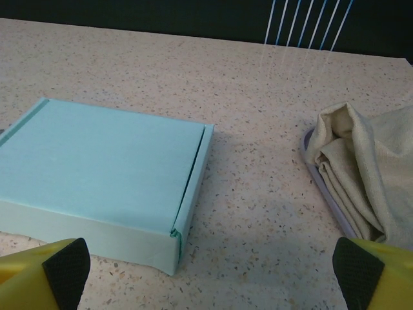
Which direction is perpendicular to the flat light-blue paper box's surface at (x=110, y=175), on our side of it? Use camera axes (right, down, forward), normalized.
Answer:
x=0.04, y=-0.67, z=-0.74
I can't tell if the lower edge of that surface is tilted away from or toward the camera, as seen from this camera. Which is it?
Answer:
Toward
